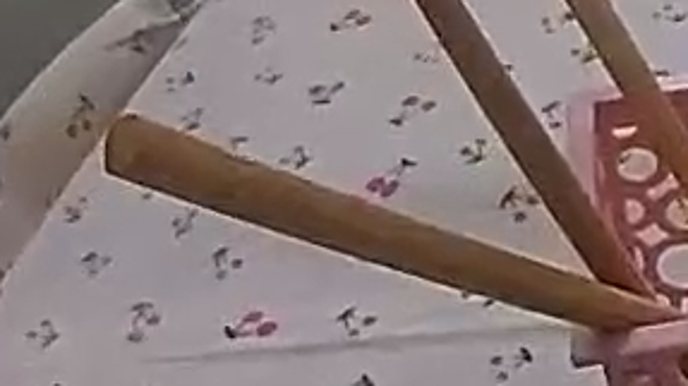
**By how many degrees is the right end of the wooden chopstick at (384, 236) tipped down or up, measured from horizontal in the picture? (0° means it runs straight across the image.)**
19° down

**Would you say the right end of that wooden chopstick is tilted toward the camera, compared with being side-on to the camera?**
nope

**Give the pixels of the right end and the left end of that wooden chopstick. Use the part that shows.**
(671, 328) and (104, 138)

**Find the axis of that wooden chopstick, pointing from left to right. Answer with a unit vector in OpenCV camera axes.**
[0.69, 0.24, 0.69]

